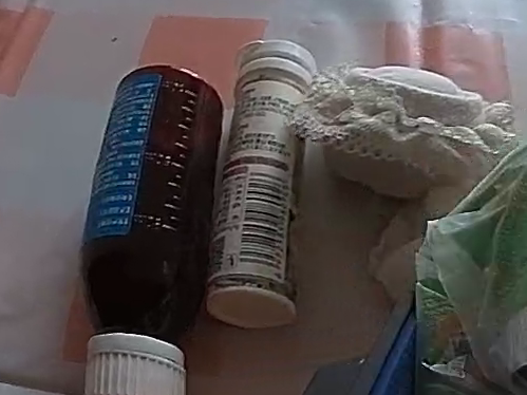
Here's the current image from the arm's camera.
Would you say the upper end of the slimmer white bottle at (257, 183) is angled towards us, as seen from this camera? No.
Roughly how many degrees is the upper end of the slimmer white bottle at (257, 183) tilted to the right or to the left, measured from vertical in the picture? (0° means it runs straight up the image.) Right by 6°.
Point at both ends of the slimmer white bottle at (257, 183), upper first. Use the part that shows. (277, 39) and (248, 327)
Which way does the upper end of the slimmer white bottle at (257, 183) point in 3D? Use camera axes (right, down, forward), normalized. (0.08, -0.85, 0.52)
